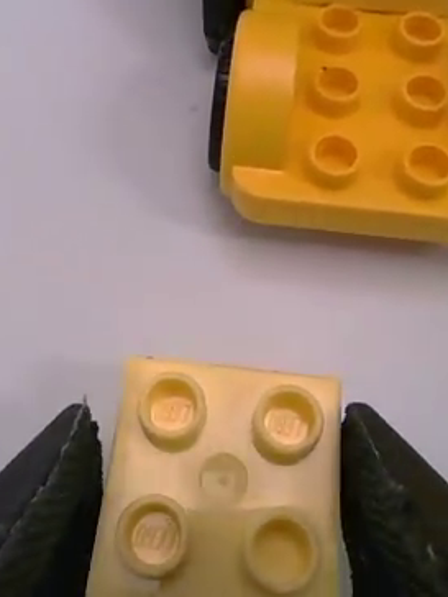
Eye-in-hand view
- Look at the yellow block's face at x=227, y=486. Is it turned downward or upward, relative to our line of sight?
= Up.
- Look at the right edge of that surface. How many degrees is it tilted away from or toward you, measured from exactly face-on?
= Away by 2 degrees.
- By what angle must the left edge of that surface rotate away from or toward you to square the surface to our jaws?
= Turn it away from me by 1 degree.
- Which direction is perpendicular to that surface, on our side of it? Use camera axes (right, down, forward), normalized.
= x=0.03, y=-0.41, z=-0.91
